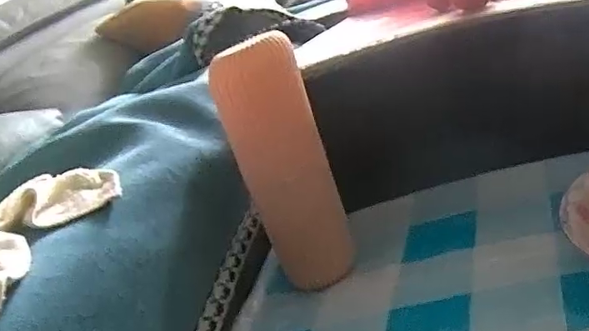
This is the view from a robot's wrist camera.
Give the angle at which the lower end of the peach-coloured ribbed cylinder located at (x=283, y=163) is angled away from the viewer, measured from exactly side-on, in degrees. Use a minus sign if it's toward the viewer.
17
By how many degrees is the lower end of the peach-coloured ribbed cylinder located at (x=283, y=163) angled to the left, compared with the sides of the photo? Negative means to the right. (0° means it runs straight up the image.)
-20
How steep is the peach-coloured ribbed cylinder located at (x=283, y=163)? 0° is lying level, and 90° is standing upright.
88°
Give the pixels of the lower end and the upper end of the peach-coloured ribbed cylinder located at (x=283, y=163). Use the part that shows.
(x=331, y=283) and (x=242, y=42)
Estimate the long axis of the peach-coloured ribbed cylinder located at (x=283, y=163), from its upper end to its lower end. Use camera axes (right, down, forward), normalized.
[0.37, 0.88, 0.29]
